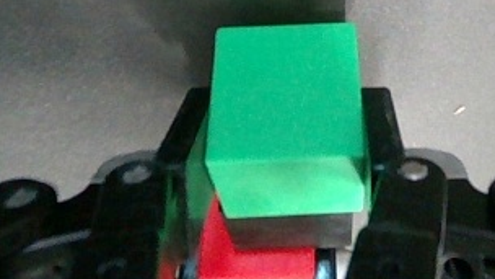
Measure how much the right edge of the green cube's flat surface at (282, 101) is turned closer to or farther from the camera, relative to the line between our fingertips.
closer to the camera by 1°
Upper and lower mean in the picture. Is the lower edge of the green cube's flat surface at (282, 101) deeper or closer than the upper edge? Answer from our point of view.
closer
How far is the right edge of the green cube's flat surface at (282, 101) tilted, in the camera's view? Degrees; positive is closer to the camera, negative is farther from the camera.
6
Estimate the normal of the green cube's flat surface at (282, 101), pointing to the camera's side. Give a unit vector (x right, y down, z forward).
x=-0.13, y=-0.44, z=-0.89
